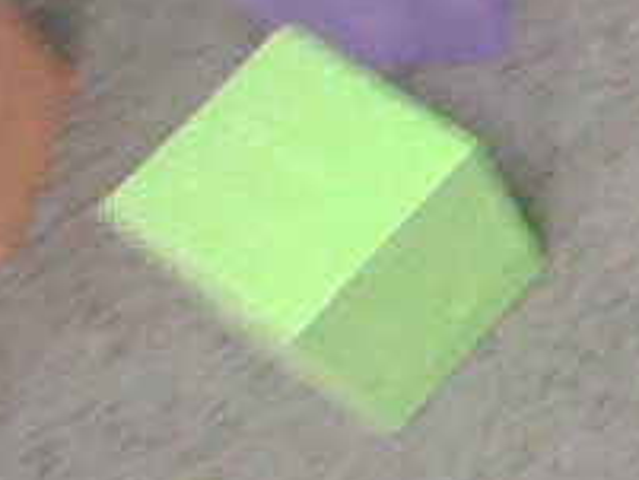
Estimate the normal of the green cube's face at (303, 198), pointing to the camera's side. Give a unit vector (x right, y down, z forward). (-0.35, -0.46, -0.82)
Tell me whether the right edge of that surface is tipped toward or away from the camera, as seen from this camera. Toward
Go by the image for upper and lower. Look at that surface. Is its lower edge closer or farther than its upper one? Closer
